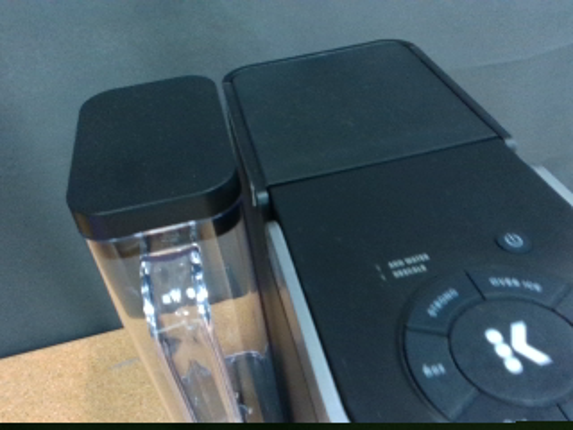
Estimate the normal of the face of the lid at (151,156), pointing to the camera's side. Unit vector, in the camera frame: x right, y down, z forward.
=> (-0.10, -0.75, -0.65)
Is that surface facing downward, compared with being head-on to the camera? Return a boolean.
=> false
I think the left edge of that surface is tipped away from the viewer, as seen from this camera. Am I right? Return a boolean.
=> true
